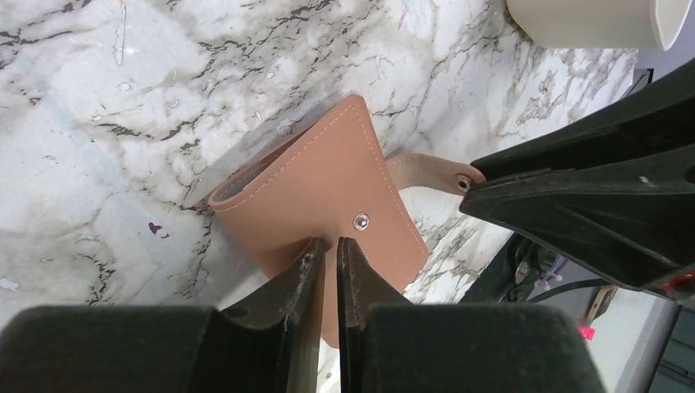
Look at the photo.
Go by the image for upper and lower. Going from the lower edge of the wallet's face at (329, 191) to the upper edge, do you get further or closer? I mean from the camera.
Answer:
Closer
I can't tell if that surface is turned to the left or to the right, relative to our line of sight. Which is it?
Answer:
Right
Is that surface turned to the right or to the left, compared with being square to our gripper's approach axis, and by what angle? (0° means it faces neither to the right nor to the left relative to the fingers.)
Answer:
41° right
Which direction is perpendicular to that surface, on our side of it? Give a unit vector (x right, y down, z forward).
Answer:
x=0.61, y=0.29, z=-0.74
